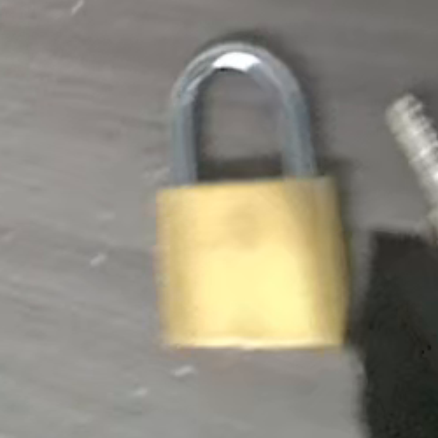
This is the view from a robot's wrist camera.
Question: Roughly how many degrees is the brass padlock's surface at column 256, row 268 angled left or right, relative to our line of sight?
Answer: left by 14 deg

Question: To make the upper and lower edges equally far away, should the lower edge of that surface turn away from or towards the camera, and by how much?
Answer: turn it away from the camera by 3 deg

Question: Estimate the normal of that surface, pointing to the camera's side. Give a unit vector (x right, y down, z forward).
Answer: x=-0.26, y=-0.08, z=-0.96

